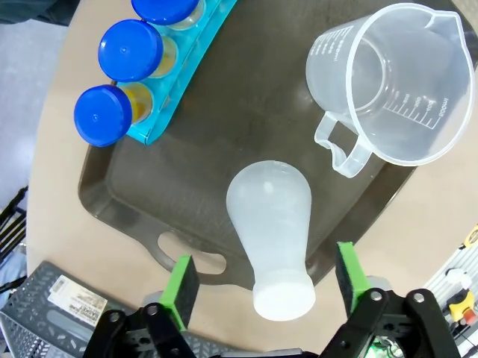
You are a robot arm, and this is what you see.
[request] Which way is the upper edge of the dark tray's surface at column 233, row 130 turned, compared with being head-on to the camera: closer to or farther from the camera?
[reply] closer to the camera
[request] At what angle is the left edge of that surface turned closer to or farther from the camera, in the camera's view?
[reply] farther from the camera by 3 degrees
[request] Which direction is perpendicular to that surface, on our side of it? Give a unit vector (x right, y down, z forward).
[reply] x=-0.02, y=0.42, z=-0.91
